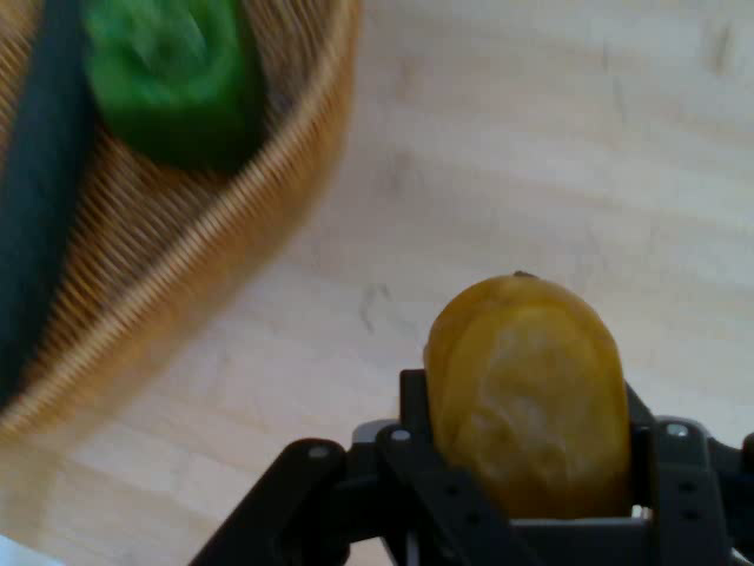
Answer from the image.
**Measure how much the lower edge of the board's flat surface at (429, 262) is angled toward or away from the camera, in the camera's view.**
Toward the camera by 15 degrees.

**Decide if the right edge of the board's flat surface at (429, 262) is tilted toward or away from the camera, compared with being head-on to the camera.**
Toward the camera.

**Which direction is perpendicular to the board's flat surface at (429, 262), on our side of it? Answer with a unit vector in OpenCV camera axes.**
x=-0.21, y=-0.23, z=-0.95

